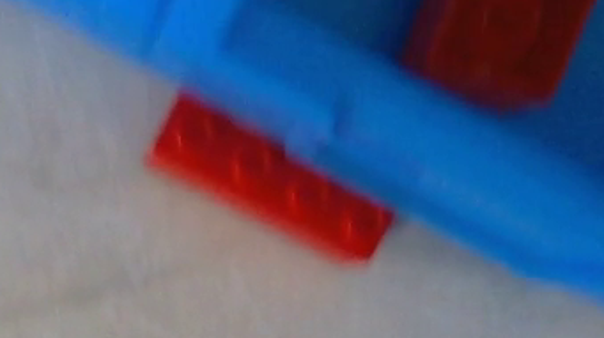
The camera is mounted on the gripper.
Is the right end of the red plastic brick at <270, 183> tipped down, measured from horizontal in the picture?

Yep

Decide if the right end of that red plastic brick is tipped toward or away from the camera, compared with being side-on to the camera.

Away

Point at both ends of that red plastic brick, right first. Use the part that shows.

<377, 248> and <165, 122>

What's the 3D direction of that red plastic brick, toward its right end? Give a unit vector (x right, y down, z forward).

(0.83, 0.52, 0.21)

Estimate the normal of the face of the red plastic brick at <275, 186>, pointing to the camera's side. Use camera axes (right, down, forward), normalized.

(0.27, -0.05, -0.96)

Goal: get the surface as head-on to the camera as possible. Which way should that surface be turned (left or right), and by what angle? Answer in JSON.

{"turn": "left", "degrees": 14}

